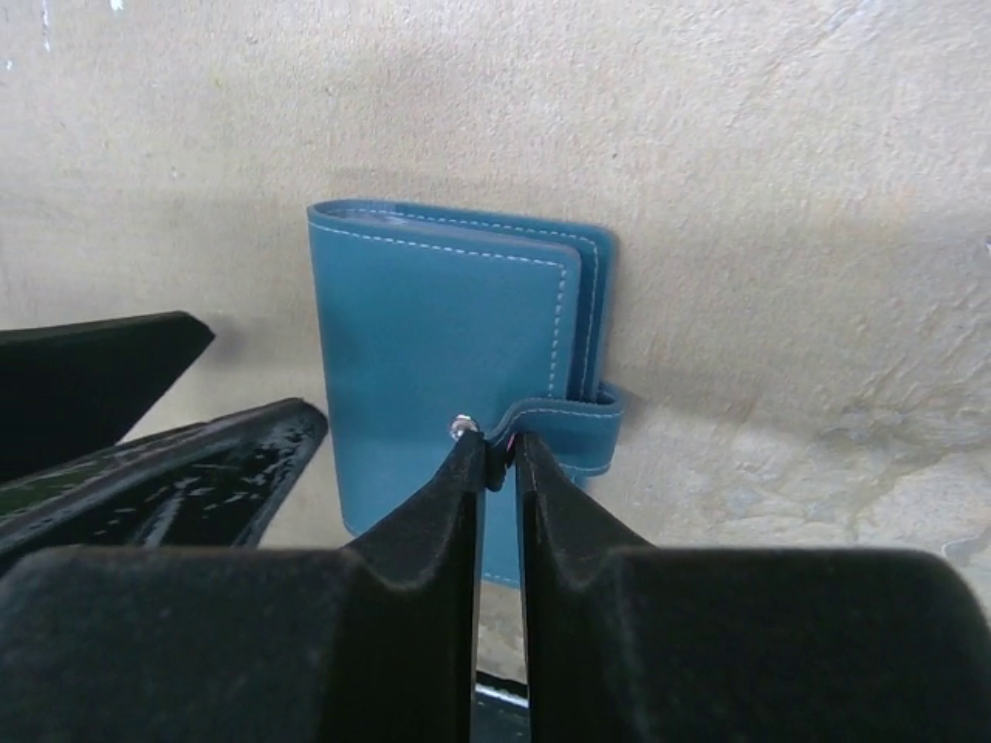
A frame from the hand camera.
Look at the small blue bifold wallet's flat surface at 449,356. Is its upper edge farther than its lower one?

No.

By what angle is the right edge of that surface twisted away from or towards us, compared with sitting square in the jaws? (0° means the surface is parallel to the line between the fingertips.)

19 degrees towards us.

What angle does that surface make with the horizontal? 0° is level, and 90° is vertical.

1 degree.

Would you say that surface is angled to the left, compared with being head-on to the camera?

Yes.

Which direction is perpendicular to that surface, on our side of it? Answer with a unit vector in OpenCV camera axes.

(-0.35, 0.44, -0.83)

